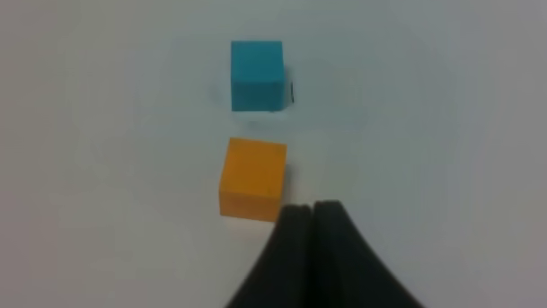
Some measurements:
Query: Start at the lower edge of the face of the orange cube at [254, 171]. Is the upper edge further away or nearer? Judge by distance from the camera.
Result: Further away
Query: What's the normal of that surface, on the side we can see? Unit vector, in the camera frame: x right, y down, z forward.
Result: x=0.00, y=-0.50, z=-0.87
